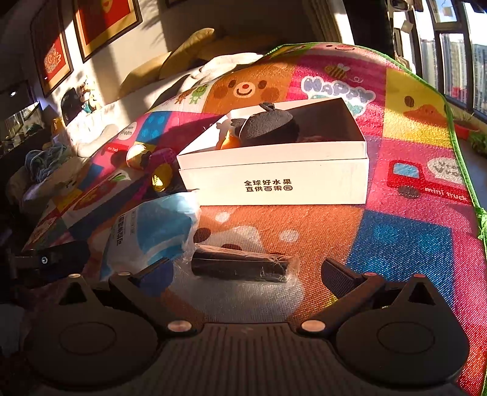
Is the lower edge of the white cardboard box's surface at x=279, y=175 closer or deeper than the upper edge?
deeper
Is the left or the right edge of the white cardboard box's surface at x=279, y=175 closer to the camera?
the right edge
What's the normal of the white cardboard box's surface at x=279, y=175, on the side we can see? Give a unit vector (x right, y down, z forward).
[-0.29, 0.55, -0.78]
